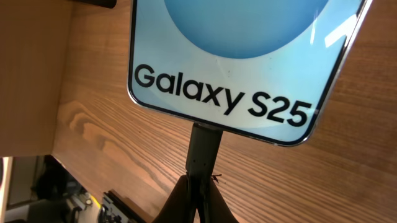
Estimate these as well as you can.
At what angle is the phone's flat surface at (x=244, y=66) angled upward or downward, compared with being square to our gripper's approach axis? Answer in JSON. {"direction": "up", "degrees": 7}
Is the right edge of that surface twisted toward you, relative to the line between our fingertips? yes
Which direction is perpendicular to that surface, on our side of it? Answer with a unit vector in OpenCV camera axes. [-0.20, 0.30, -0.93]
